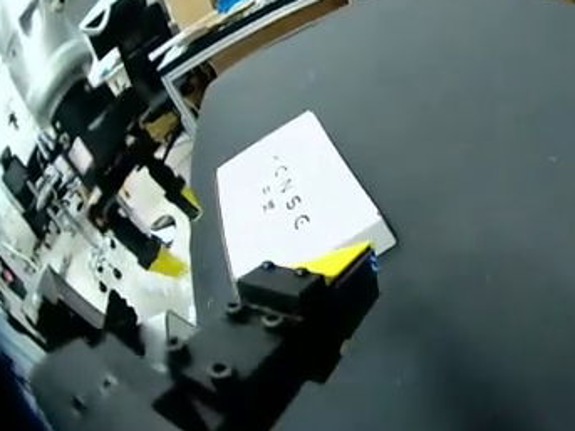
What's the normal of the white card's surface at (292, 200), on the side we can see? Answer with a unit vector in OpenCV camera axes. (-0.47, -0.59, -0.65)
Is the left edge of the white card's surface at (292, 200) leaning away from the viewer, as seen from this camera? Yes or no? Yes.
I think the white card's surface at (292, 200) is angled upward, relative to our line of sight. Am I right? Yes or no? Yes.
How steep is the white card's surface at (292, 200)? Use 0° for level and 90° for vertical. 2°.
